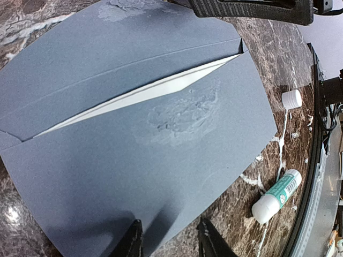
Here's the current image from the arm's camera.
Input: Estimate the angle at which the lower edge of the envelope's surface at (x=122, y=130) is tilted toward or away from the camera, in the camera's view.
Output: toward the camera by 8°
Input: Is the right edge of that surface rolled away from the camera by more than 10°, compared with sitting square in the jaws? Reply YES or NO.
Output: YES
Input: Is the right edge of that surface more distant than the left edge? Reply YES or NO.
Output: YES
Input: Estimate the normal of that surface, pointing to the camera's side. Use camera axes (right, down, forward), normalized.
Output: [0.49, -0.14, -0.86]
